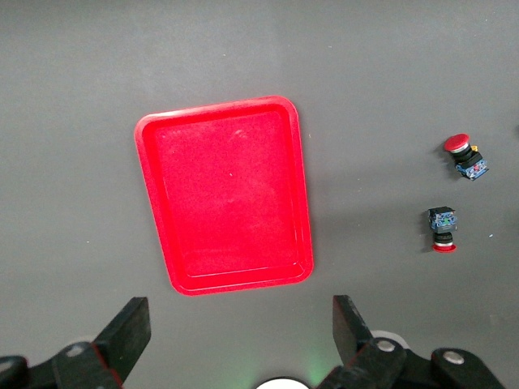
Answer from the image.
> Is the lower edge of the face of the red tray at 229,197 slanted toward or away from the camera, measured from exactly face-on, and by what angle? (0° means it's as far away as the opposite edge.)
16 deg away from the camera
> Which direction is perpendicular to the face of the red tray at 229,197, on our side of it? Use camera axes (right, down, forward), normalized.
[0.00, 0.27, -0.96]
